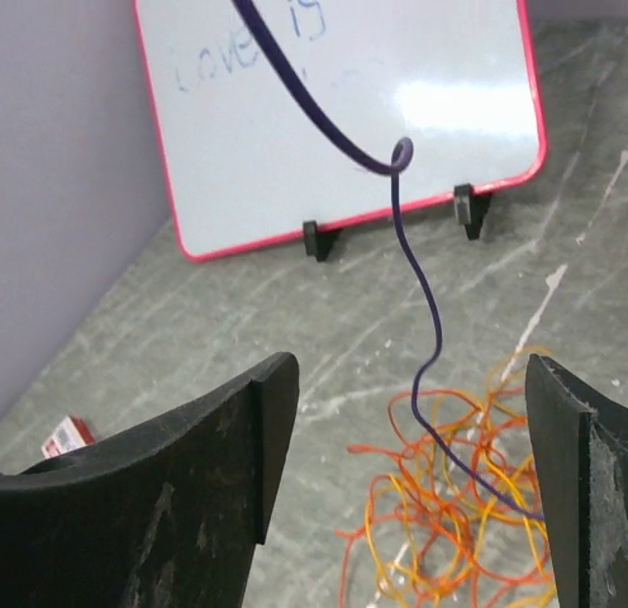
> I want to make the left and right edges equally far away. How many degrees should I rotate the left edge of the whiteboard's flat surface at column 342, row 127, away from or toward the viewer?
Turn it 38 degrees toward the viewer.
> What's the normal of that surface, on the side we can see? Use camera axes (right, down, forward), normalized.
x=-0.66, y=0.14, z=-0.74
